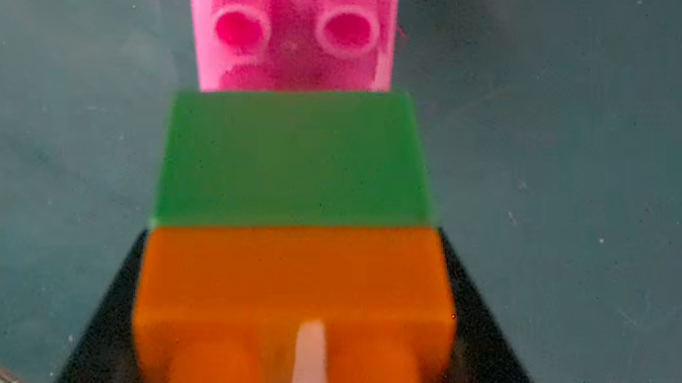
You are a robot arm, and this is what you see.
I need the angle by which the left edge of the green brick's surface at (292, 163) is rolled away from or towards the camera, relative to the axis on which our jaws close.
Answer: 1 degree towards
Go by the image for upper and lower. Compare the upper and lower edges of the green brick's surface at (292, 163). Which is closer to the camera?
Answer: Lower
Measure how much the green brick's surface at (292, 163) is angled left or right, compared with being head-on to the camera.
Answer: 4 degrees right
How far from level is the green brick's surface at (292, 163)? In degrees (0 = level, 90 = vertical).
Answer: 82 degrees
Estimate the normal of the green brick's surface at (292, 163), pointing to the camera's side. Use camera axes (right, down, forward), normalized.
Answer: (0.11, -0.50, -0.86)
